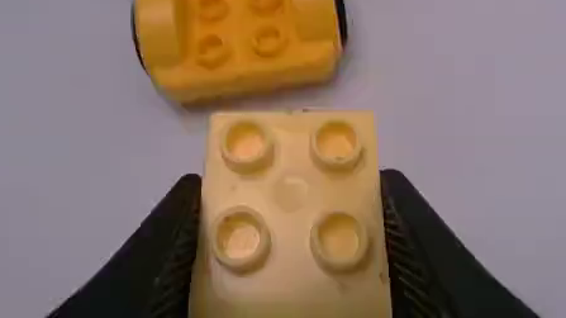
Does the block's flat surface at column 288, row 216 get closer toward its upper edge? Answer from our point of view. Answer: No.
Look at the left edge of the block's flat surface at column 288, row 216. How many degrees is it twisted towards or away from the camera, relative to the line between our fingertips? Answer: 0°.
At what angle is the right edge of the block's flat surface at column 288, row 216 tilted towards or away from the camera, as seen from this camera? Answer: 2° towards.
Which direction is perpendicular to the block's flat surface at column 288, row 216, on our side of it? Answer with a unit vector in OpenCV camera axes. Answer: (-0.04, -0.35, -0.93)
